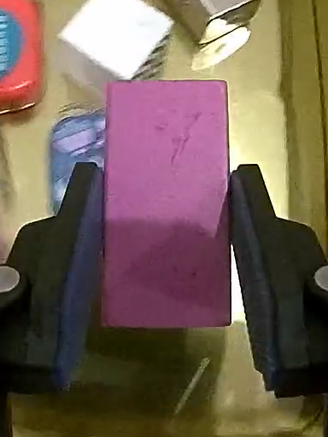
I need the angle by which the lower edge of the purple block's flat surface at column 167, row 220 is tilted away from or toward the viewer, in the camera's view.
2 degrees away from the viewer
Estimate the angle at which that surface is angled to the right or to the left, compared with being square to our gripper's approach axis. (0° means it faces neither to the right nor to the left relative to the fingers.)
2 degrees to the left
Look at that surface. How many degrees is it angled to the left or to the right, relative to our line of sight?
1 degree to the left
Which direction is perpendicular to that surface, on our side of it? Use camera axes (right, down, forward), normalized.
x=-0.02, y=0.04, z=-1.00
